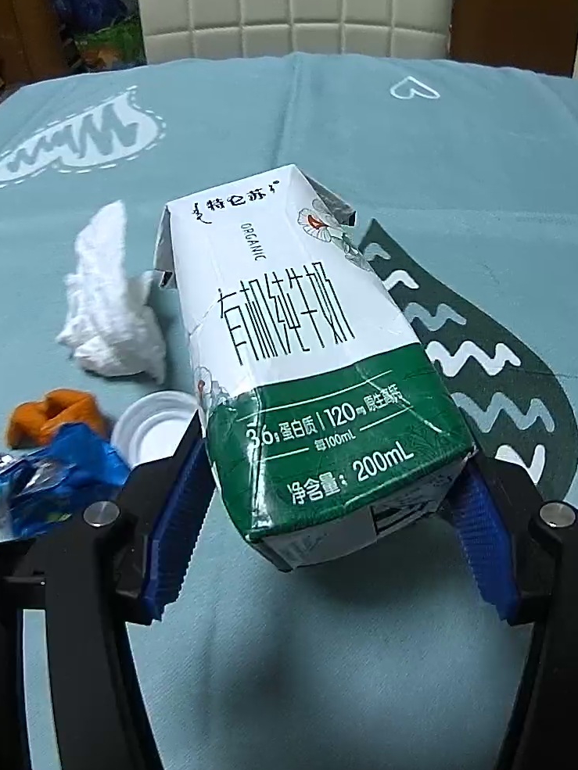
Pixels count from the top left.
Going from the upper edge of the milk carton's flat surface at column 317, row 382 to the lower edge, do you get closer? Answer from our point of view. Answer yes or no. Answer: yes
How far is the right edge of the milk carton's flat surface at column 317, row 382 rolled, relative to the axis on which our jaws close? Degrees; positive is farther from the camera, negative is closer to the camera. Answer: 0
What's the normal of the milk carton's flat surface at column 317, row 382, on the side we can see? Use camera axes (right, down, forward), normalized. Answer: [-0.06, -0.47, -0.88]
